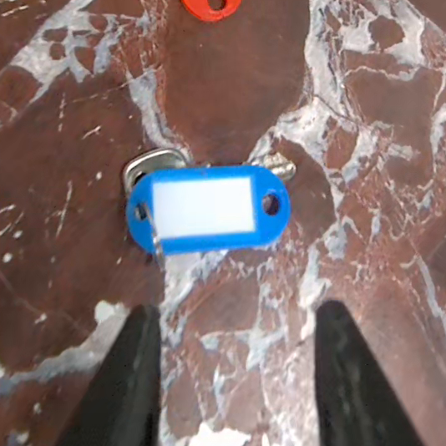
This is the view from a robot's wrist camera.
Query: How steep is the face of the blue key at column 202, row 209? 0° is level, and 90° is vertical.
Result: 2°.
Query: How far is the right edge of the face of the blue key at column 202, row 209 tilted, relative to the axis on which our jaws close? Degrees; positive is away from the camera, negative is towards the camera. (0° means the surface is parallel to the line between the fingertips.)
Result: 15
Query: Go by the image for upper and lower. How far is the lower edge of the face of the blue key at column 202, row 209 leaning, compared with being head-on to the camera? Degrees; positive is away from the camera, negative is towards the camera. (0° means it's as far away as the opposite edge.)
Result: -5
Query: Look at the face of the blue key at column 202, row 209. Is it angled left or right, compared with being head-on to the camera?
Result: Right.
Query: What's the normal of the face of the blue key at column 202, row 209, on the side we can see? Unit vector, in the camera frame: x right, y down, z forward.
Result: [0.25, -0.06, -0.97]
